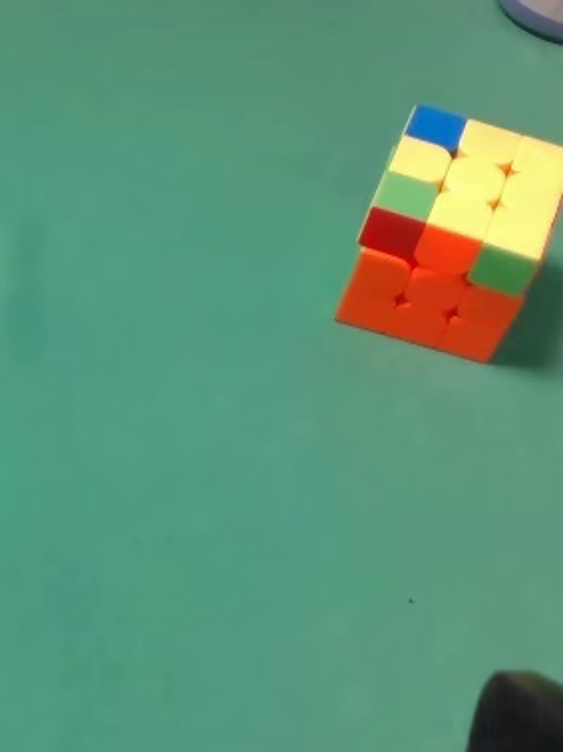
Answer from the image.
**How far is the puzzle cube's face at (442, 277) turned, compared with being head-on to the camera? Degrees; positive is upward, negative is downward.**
-46

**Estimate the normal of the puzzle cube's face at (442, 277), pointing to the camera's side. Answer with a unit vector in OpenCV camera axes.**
(-0.24, 0.76, -0.61)

